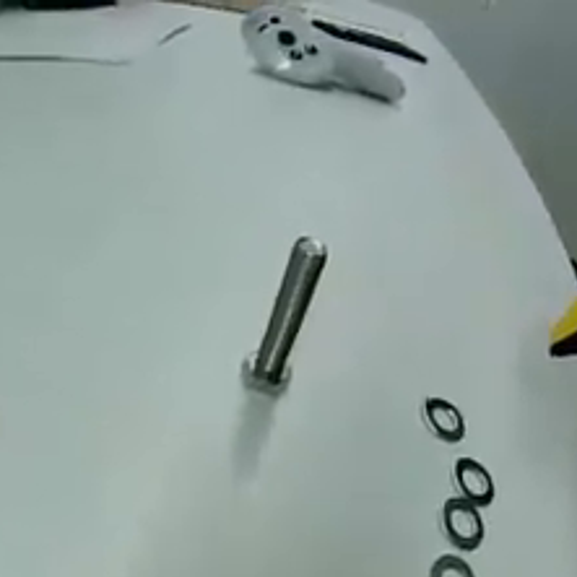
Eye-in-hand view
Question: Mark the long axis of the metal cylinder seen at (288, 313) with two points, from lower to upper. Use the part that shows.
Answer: (259, 387) and (315, 239)

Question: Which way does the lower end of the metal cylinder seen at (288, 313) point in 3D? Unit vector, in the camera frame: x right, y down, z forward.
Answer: [-0.27, 0.74, 0.62]

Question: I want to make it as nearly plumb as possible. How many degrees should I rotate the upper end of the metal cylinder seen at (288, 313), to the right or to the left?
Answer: 0 deg

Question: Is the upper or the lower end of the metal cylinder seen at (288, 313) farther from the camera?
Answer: Lower

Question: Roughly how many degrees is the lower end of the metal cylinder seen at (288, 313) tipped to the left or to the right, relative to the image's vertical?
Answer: Left by 20 deg

